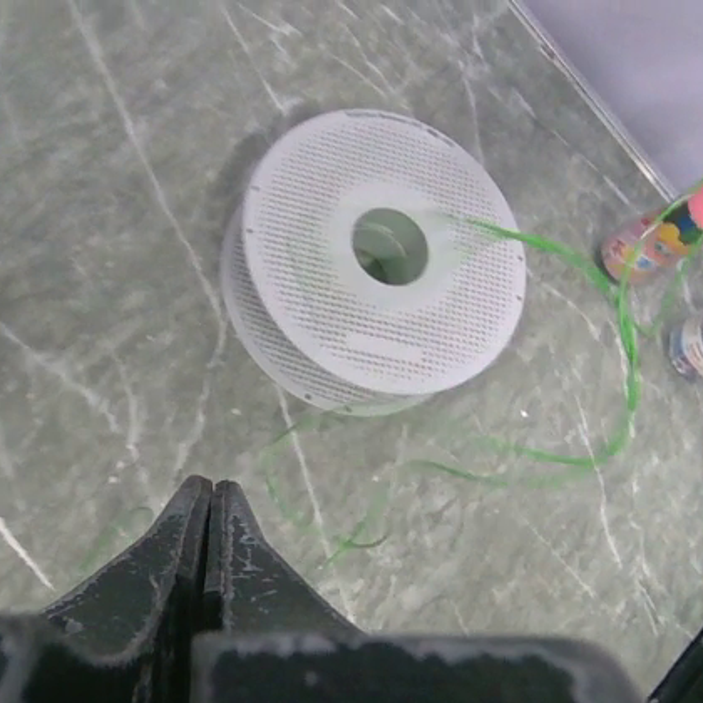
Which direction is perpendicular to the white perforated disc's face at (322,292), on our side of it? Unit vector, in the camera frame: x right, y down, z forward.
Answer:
(0.38, -0.29, -0.88)
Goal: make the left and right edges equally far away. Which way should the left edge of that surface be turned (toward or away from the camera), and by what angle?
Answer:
Turn it 22° away from the camera
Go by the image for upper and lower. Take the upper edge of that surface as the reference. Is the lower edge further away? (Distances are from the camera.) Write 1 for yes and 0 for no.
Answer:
0
